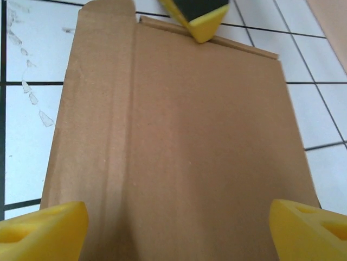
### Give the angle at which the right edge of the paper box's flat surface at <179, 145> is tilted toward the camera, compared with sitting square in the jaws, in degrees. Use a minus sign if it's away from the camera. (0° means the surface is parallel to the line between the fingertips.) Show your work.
Normal (right, down, forward): (0.32, -0.37, -0.87)
Line between the fingertips: (1.00, -0.02, -0.01)
Result: -20

